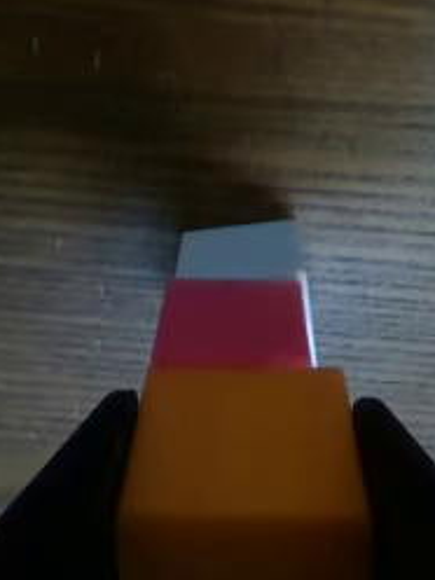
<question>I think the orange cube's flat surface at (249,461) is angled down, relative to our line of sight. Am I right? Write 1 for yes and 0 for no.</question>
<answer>0</answer>
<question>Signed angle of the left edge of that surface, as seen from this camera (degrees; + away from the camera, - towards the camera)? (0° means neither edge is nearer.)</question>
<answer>-3</answer>
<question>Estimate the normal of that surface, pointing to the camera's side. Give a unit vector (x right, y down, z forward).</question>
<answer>[0.02, -0.85, -0.52]</answer>
